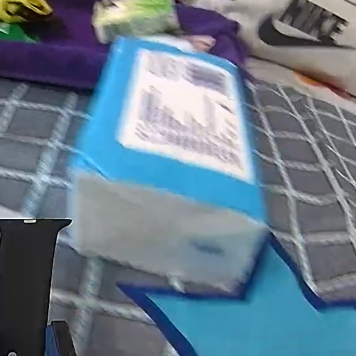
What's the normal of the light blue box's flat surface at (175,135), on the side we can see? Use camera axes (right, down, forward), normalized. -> (0.25, -0.72, -0.64)
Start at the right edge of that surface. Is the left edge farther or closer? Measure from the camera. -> Closer
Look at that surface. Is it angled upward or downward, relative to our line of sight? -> Up
